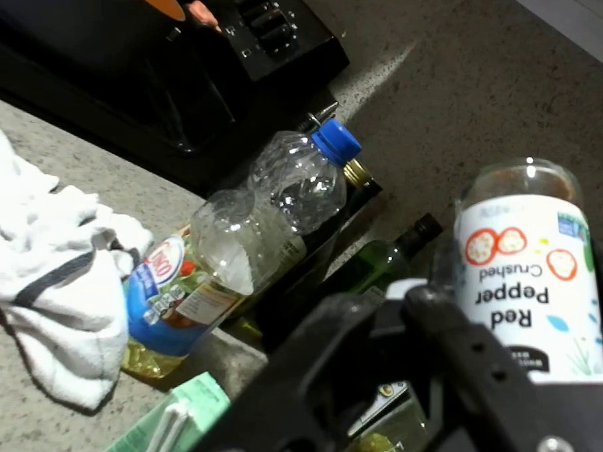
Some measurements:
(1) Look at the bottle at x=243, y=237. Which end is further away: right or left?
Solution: The left end.
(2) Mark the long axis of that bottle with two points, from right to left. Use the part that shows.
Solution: x=351, y=134 and x=113, y=361
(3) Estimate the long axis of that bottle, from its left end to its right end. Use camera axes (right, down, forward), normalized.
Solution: [0.70, -0.71, -0.09]
